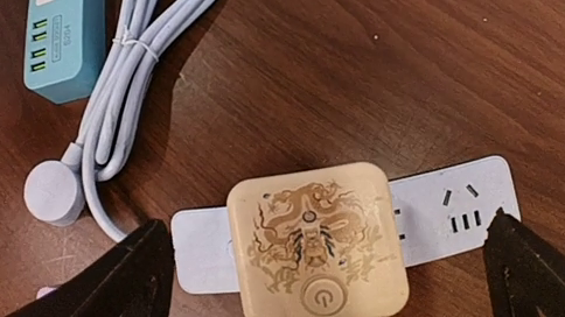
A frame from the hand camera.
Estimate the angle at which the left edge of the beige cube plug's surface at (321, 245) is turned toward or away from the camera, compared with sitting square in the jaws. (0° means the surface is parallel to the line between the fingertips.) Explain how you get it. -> Normal (right, down, forward): [-0.12, -0.11, -0.99]
Line between the fingertips: [0.99, 0.00, -0.12]
Result: 0°
